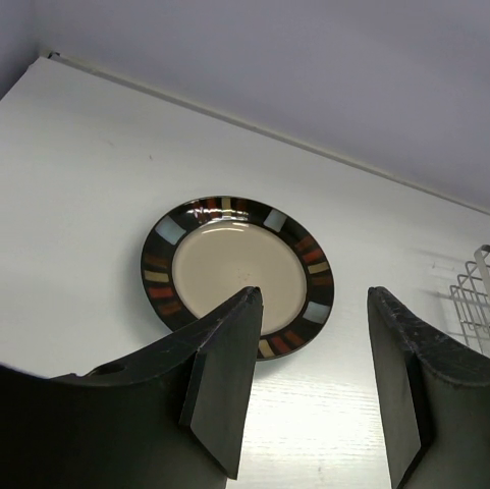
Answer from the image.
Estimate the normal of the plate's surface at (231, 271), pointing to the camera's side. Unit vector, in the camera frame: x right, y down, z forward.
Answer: [0.26, -0.61, -0.75]
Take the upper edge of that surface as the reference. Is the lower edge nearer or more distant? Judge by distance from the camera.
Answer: nearer
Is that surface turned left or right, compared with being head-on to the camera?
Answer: right
